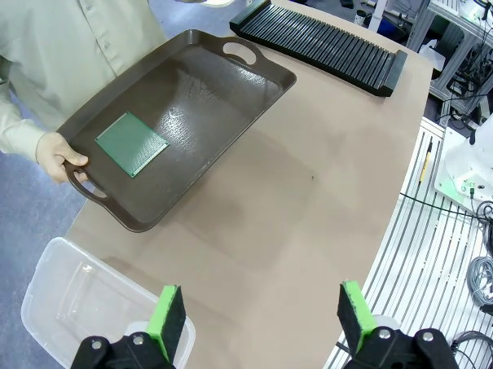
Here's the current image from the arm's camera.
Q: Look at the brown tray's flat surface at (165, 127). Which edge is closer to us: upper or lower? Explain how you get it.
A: Normal (right, down, forward): (-0.01, -0.44, -0.90)
Result: lower
